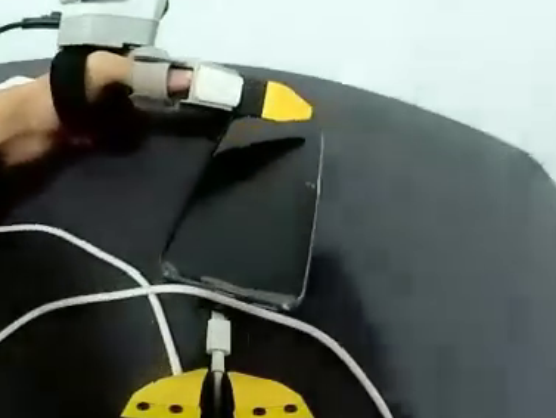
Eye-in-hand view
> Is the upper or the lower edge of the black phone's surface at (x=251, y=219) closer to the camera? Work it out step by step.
Normal (right, down, forward): (0.21, -0.68, -0.70)
Result: lower
